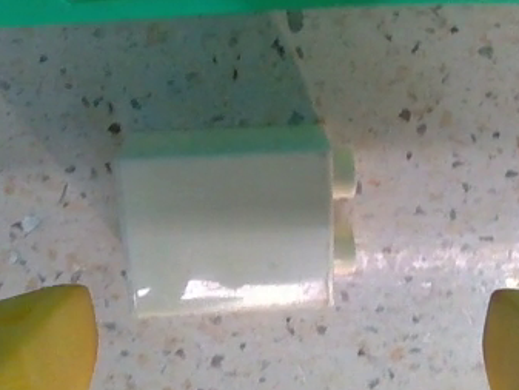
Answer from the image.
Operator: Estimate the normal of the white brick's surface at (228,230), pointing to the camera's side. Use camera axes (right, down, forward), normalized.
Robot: [0.01, 0.38, -0.93]
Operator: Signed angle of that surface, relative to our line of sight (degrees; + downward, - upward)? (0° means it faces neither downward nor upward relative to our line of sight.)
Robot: 26
